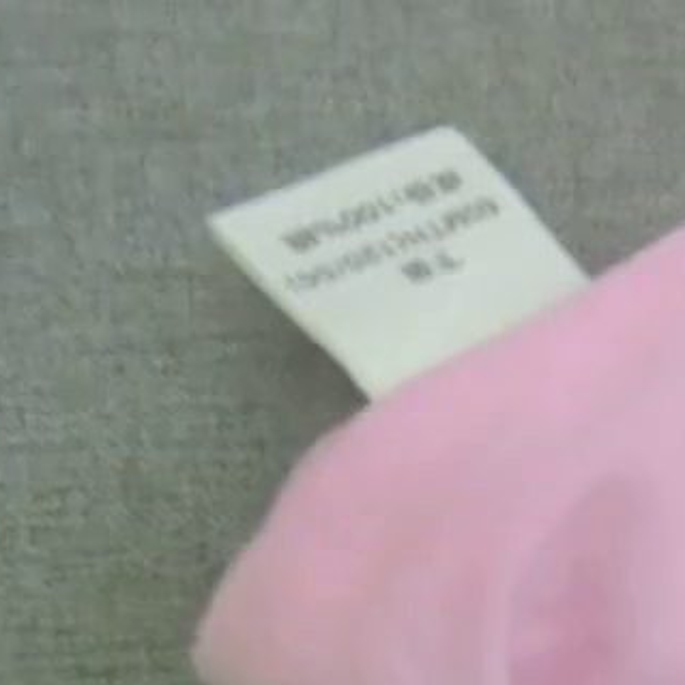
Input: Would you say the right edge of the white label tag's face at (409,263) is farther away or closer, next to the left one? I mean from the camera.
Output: Farther away
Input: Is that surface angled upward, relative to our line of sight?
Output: Yes
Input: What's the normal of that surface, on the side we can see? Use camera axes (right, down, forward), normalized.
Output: x=0.11, y=-0.52, z=-0.85
